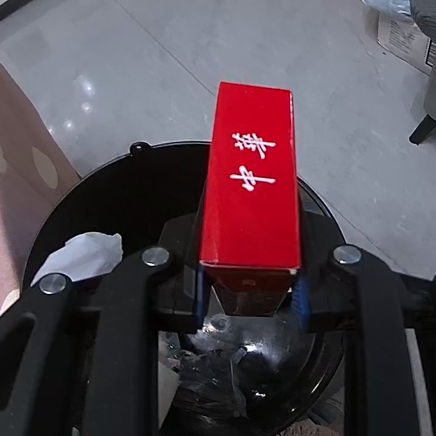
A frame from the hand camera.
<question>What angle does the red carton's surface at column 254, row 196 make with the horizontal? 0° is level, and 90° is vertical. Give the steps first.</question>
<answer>Normal (right, down, forward): x=0.00, y=-0.32, z=-0.95
Up: x=-0.21, y=-0.40, z=-0.89
Result: 14 degrees</answer>
